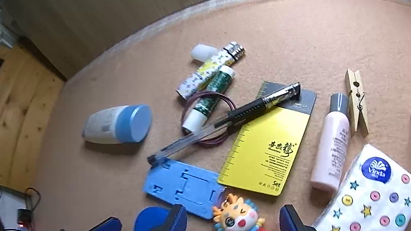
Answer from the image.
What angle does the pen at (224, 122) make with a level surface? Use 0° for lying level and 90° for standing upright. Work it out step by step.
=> Ends: right (301, 87); left (148, 161)
Axis, left to right (right, down, forward): x=0.87, y=-0.45, z=-0.20
Up: x=-0.44, y=-0.46, z=-0.77
Result: 2°
